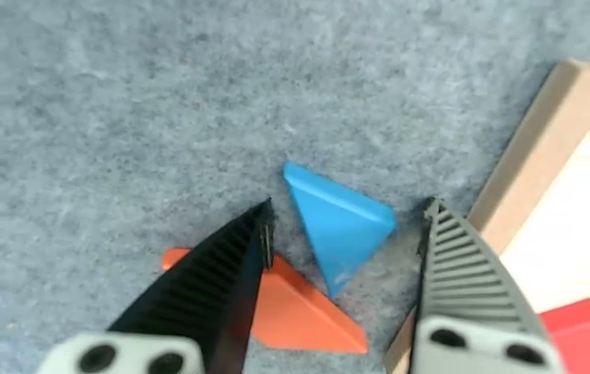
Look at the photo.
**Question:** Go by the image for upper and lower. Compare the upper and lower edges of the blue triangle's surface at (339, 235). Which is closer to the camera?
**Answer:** upper

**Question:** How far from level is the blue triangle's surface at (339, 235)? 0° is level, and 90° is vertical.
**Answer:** 2°

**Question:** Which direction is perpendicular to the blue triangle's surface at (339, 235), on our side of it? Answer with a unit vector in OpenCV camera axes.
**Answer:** x=-0.06, y=0.62, z=-0.79

